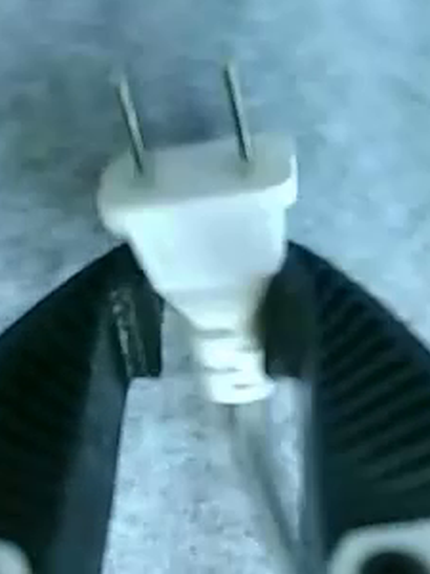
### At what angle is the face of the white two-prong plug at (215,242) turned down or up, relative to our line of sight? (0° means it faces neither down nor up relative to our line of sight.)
45° down.

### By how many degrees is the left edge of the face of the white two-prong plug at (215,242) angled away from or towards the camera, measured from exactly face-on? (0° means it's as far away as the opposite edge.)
2° away from the camera.

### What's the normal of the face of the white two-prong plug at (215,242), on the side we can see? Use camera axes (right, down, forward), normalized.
x=-0.02, y=0.74, z=-0.67

